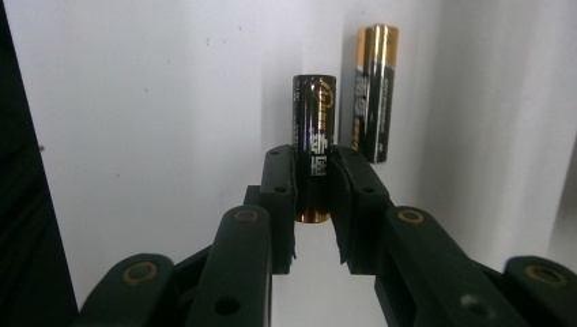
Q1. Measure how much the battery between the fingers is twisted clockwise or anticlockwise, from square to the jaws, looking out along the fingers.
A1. Anticlockwise by 1 degree

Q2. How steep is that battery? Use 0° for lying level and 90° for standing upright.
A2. 1 degree

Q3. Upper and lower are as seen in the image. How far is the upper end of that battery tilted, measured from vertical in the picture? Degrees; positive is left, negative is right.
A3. 0

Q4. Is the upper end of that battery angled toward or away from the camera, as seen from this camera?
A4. Toward the camera

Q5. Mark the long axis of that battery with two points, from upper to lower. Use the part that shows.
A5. <313, 75> and <311, 222>

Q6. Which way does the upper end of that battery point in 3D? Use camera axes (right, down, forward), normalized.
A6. x=-0.01, y=-0.97, z=-0.23

